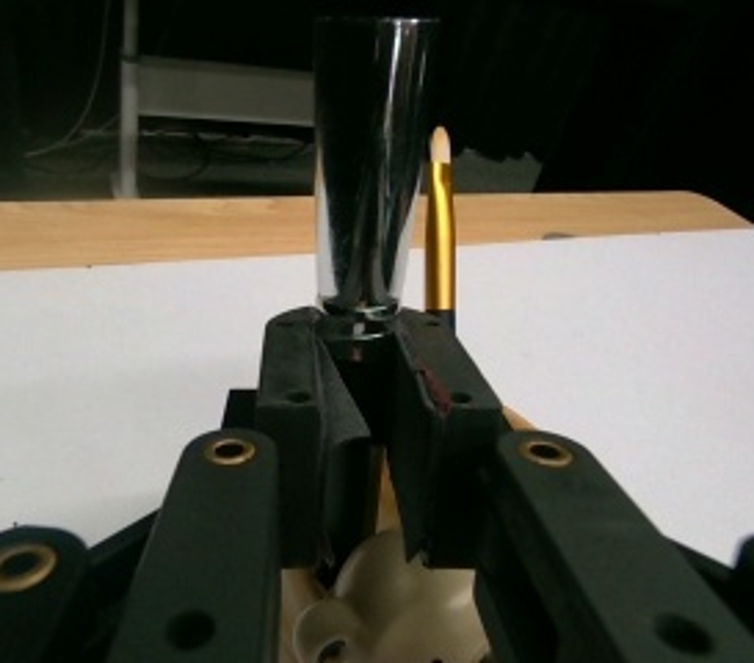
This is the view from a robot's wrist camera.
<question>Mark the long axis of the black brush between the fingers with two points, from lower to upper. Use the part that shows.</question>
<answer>[363, 343] and [374, 17]</answer>
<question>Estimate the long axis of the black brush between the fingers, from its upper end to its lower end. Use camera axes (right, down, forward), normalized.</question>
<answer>(-0.04, 0.87, 0.49)</answer>
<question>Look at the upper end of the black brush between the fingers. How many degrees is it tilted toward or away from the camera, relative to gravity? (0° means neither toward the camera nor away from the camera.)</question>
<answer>away by 8°</answer>
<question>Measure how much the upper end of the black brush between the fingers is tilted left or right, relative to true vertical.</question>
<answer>left by 14°</answer>
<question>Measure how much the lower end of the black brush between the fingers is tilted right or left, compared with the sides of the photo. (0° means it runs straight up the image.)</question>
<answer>left by 2°</answer>
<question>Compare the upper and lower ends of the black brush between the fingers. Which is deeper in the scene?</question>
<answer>lower</answer>
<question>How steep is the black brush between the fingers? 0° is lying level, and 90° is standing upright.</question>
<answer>74°</answer>
